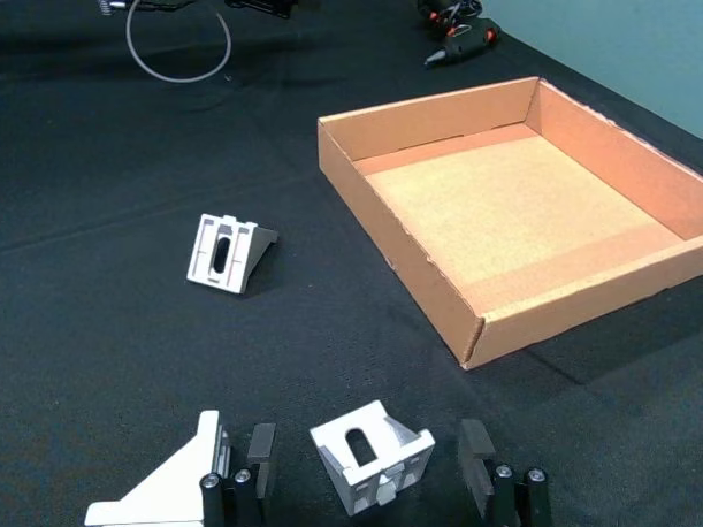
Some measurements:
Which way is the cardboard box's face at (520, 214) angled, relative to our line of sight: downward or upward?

Upward

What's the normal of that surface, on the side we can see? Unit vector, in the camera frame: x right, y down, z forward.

x=0.05, y=-0.70, z=-0.72

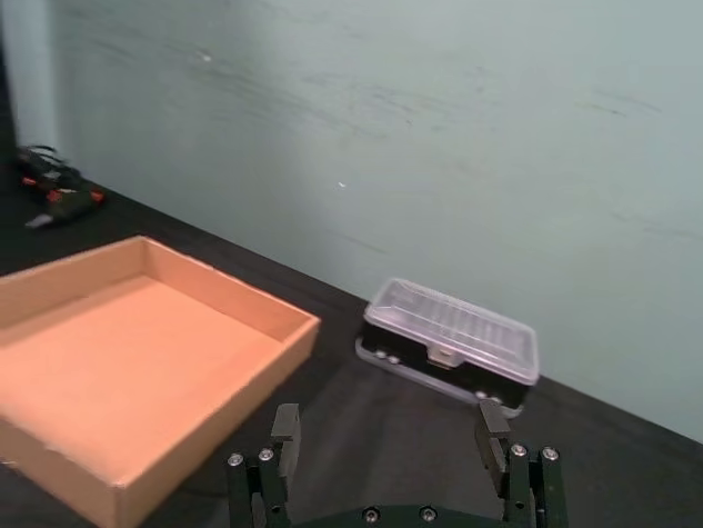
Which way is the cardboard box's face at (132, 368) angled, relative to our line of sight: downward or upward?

Upward

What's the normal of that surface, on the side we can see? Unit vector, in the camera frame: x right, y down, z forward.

x=0.24, y=-0.88, z=-0.42

